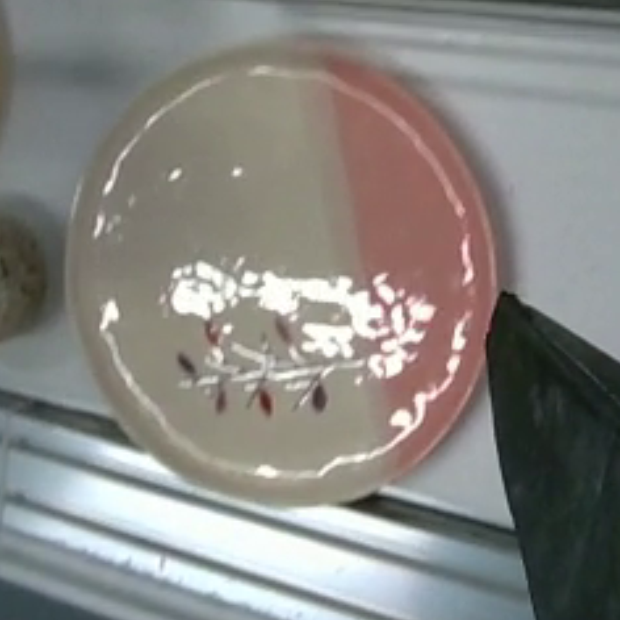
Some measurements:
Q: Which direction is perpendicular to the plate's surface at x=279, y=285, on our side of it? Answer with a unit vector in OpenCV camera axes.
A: [-0.37, 0.12, -0.92]
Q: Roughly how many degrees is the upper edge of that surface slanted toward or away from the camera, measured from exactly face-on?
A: Toward by 6°.
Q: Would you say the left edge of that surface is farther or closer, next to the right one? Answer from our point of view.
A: Farther.
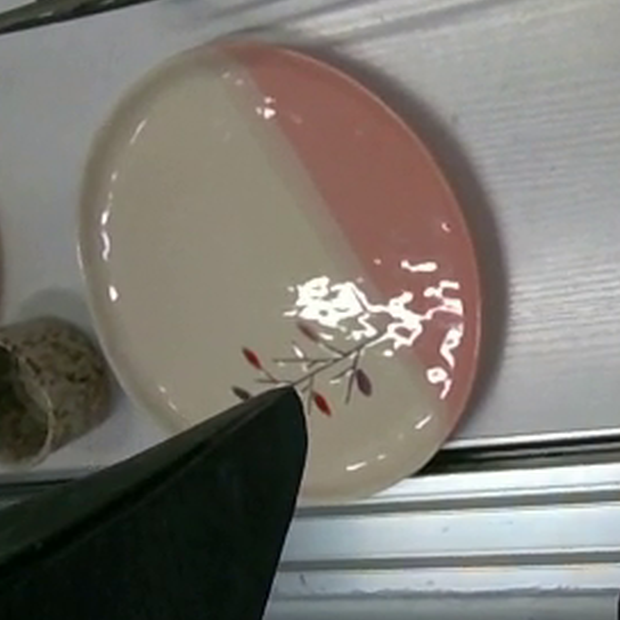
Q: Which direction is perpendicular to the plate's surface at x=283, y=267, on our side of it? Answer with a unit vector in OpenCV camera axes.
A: [-0.56, 0.28, -0.78]
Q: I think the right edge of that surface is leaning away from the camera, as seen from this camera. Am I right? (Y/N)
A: N
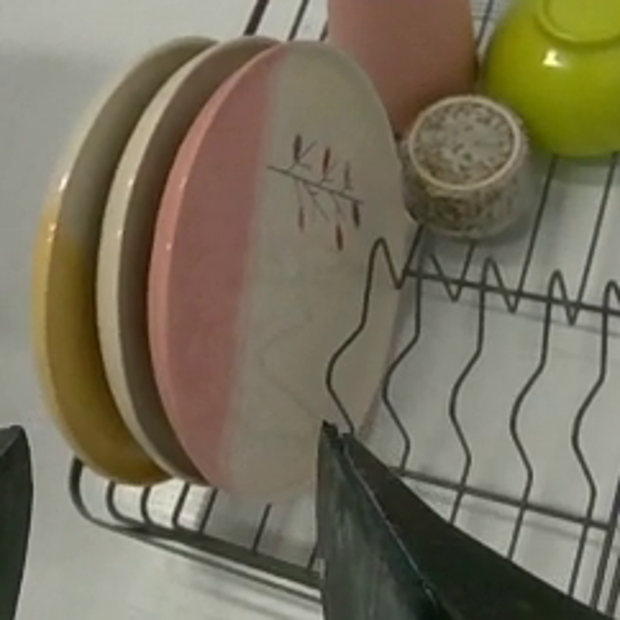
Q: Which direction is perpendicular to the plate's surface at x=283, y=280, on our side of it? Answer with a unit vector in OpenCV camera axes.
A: [0.86, 0.10, -0.50]
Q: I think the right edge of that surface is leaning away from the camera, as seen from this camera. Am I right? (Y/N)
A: Y
